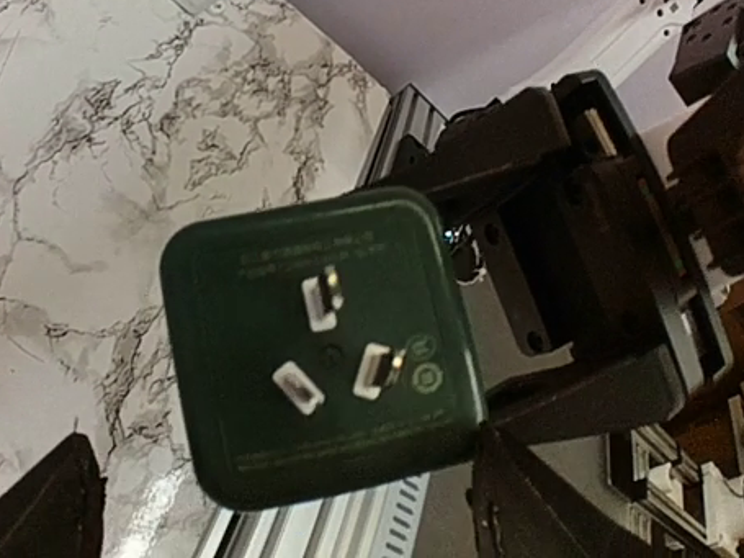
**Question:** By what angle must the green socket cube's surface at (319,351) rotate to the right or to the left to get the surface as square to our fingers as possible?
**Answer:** Turn it 1 degree left.

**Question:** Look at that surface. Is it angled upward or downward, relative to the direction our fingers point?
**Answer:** Up.

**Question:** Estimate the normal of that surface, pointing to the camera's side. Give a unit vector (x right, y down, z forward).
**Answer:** (0.16, -0.14, -0.98)

